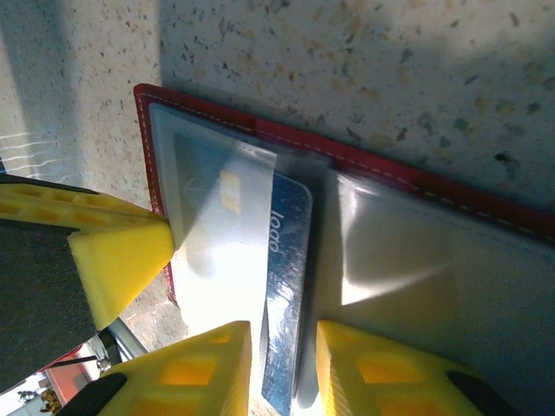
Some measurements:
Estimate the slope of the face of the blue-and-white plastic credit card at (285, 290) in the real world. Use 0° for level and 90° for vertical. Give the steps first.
Normal (right, down, forward): [-0.67, 0.31, -0.68]
Up: [-0.69, 0.31, -0.65]
Result: 2°.

